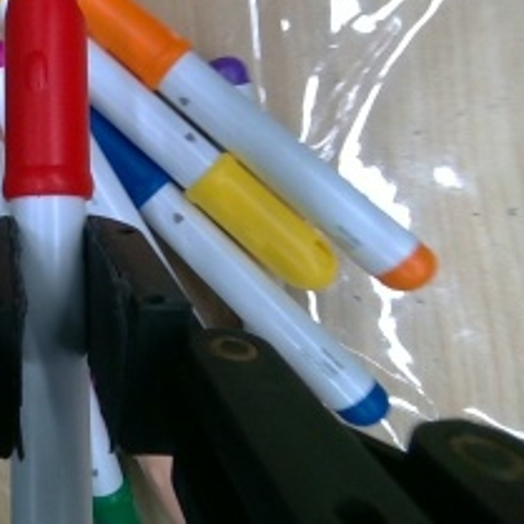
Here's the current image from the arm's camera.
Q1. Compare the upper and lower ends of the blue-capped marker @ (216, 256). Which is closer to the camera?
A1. the upper end

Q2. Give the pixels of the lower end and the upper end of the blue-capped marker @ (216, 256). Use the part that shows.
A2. (378, 421) and (83, 122)

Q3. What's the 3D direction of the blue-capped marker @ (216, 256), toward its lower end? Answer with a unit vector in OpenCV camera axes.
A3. (0.66, 0.72, 0.21)

